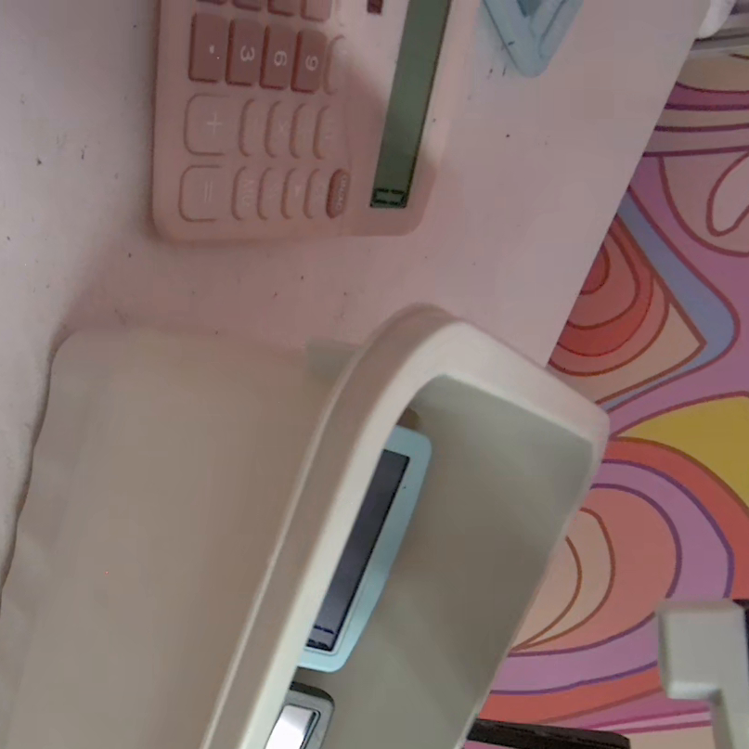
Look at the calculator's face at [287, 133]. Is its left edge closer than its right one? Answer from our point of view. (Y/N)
Y

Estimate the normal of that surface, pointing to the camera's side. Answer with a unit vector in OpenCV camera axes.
(0.79, 0.27, -0.55)

